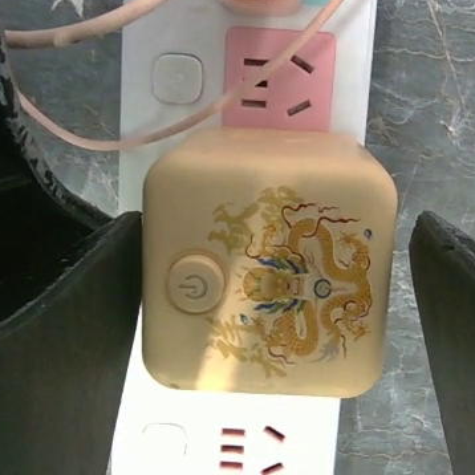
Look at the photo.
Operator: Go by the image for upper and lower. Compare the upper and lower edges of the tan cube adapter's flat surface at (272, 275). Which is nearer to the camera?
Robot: Upper.
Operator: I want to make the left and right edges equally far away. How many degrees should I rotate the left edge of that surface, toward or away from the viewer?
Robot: 0°.
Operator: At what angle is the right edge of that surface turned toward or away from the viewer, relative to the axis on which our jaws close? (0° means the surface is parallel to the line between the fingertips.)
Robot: 1° away.
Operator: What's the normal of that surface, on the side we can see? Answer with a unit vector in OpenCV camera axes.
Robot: (-0.06, 0.26, -0.96)
